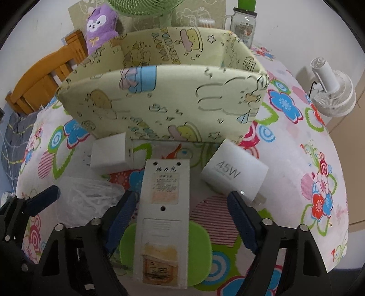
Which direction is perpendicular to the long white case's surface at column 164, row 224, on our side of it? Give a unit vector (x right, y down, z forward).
[-0.01, -0.52, -0.85]
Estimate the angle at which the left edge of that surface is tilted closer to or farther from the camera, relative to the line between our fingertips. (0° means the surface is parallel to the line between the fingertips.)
1 degree farther
